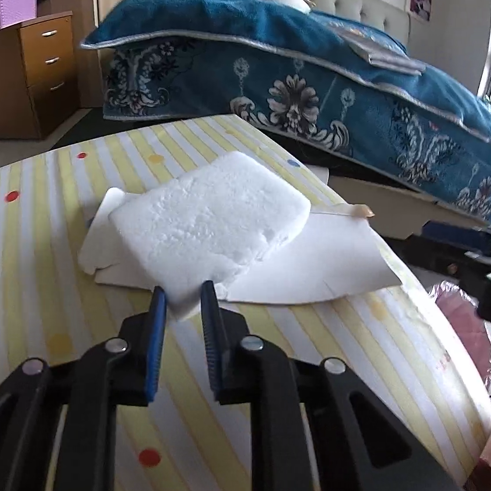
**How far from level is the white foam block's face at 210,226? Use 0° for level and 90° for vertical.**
8 degrees

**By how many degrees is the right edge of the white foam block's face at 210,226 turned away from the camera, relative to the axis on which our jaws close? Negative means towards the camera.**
-3

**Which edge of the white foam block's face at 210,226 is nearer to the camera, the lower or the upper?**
the lower edge

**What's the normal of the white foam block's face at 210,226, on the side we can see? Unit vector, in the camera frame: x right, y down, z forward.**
[0.15, -0.54, -0.83]

